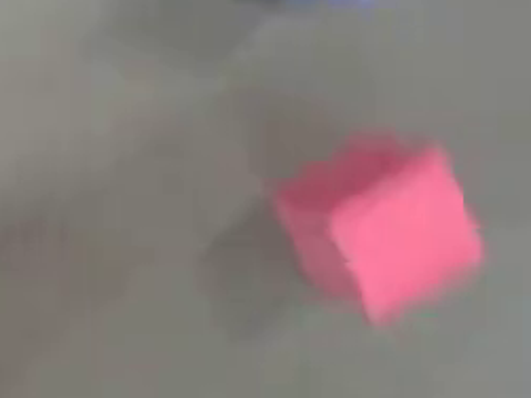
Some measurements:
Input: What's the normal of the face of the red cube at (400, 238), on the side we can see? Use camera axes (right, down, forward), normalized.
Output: x=0.46, y=0.20, z=-0.87
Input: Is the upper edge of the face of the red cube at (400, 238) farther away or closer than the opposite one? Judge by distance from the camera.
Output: Closer.
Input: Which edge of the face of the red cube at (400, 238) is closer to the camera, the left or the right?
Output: Left.
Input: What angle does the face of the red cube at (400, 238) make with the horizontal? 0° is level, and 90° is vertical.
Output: 1 deg.
